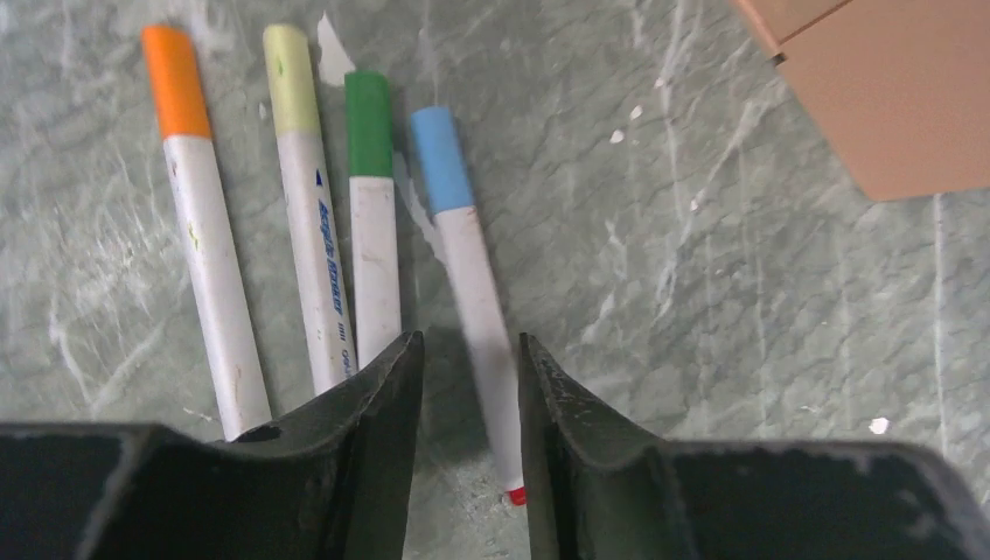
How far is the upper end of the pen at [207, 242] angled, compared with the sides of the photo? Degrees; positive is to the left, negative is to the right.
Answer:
13
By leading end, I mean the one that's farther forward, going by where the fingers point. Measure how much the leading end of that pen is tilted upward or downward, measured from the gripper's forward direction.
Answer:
43 degrees up
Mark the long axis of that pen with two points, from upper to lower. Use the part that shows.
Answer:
[158, 25] and [252, 433]
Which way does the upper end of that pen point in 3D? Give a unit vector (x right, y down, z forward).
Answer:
x=-0.19, y=-0.98, z=-0.06
